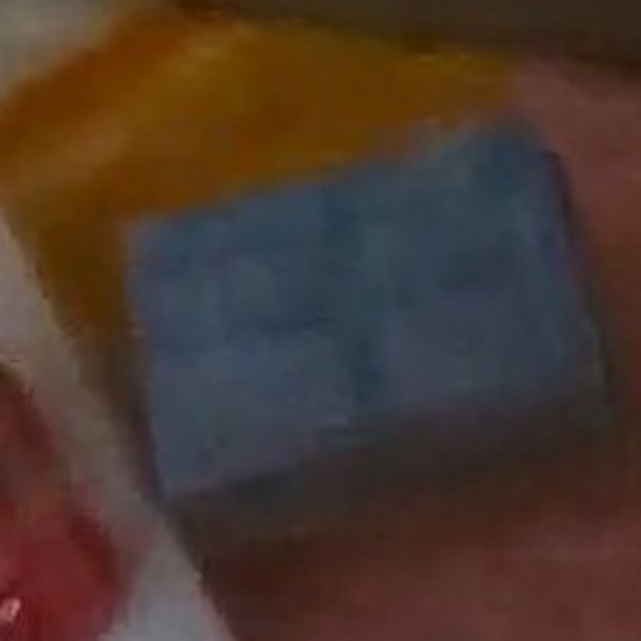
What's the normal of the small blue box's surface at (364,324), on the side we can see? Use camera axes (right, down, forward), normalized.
(-0.22, -0.38, -0.90)

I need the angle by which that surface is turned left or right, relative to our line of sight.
left by 13°

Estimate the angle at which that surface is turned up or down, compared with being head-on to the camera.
up by 22°

